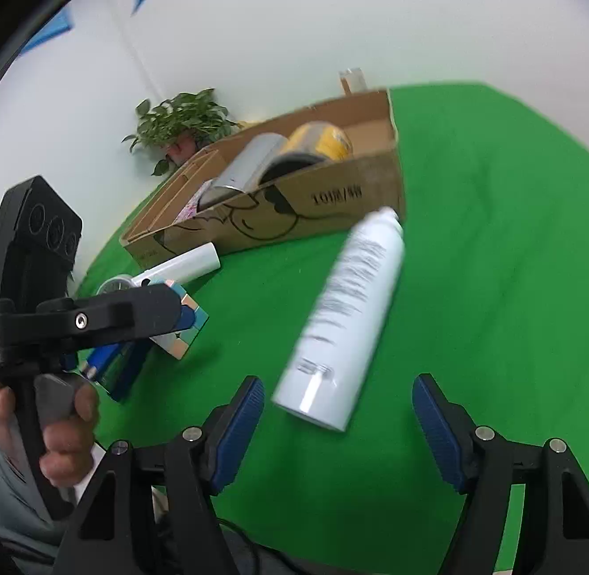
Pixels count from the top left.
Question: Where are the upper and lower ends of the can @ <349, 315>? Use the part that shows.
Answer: <391, 208> and <306, 420>

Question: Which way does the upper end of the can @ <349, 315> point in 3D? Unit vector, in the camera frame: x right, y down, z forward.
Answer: x=0.42, y=-0.81, z=0.40

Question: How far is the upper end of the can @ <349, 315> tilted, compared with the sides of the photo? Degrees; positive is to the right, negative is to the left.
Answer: 22

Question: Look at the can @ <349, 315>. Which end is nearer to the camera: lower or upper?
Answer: the lower end

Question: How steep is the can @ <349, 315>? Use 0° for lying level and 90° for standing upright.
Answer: 4 degrees

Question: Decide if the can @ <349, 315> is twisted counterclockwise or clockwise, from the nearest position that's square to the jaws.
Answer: clockwise

